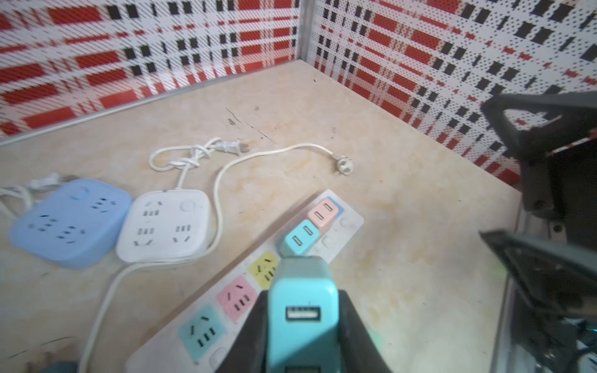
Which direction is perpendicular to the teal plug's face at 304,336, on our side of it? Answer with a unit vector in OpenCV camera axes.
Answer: (-0.02, -0.09, -1.00)
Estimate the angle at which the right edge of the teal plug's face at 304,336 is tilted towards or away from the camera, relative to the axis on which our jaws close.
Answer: 1° towards the camera
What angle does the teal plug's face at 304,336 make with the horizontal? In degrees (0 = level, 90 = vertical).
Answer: 35°
